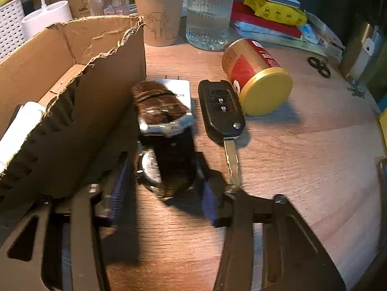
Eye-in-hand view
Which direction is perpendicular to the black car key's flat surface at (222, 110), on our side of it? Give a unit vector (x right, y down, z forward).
x=0.10, y=-0.46, z=-0.88

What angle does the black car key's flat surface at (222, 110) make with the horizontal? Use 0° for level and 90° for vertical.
2 degrees

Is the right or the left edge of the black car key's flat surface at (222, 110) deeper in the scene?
The right edge

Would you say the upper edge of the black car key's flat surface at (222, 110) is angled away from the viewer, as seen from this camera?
Yes

